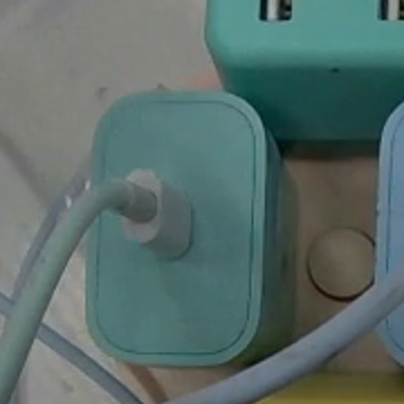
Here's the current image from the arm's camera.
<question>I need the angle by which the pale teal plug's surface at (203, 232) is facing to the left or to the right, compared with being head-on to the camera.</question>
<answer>Left by 14 degrees</answer>
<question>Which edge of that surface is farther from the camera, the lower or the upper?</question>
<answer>Upper</answer>
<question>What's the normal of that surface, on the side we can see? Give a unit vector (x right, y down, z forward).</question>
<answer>[-0.24, -0.20, -0.95]</answer>
